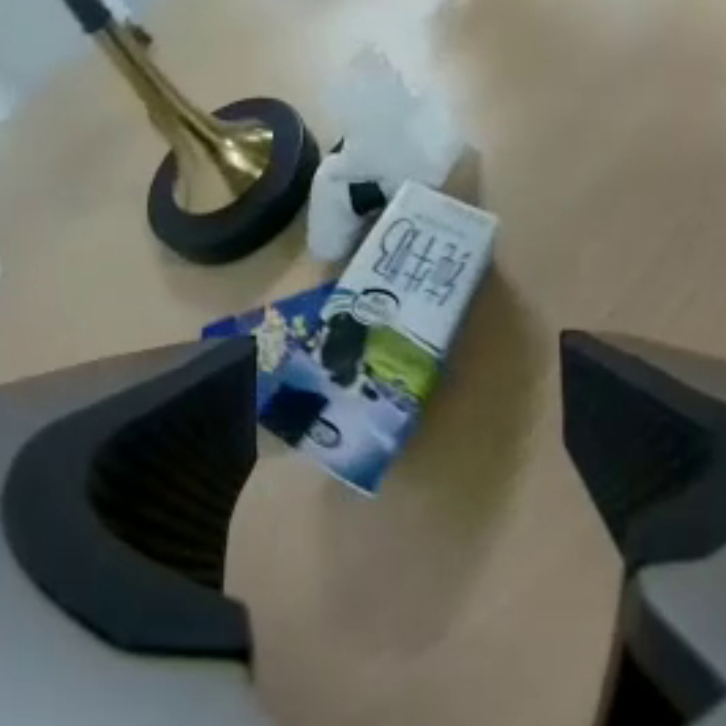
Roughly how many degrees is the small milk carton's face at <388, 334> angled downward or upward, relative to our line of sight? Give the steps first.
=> Normal (right, down, forward): (-0.09, -0.17, -0.98)
Result: upward by 13°
